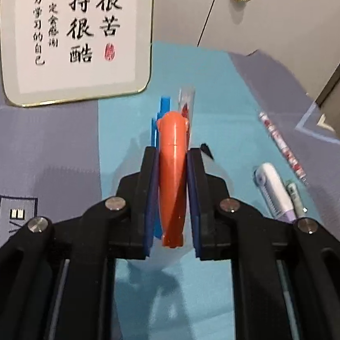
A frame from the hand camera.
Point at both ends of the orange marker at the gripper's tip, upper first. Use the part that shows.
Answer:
(172, 111) and (174, 248)
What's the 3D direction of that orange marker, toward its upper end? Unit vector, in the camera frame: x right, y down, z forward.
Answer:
x=-0.01, y=-0.98, z=0.18
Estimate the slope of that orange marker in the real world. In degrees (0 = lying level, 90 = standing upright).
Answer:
22°
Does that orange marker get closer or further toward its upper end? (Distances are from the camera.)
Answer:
Further
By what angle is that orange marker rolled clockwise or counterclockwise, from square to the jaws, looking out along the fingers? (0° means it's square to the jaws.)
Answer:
Counterclockwise by 2°
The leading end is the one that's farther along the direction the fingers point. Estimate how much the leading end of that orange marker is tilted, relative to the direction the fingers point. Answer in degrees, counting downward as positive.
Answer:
-47
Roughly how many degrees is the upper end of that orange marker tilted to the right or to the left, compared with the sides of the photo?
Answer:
To the left by 1°
